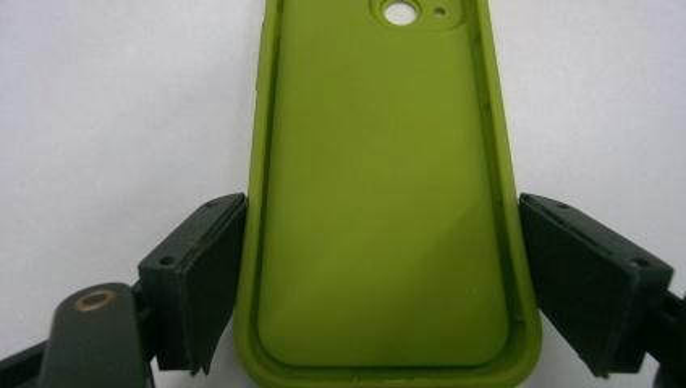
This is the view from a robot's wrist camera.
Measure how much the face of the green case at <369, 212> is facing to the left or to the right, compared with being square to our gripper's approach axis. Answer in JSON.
{"direction": "right", "degrees": 1}
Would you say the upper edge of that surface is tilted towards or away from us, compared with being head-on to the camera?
away
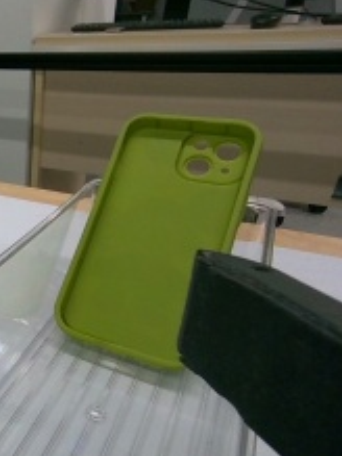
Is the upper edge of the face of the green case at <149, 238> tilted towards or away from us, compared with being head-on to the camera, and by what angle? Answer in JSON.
{"direction": "away", "degrees": 26}
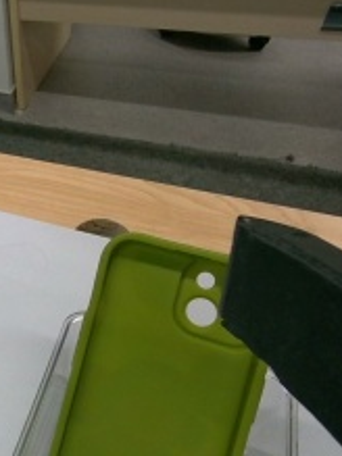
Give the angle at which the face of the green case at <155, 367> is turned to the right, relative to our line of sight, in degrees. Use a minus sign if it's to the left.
2
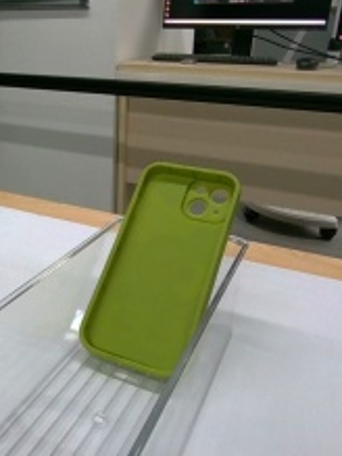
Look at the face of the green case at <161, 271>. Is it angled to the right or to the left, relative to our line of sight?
left
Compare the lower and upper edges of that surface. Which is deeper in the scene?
upper
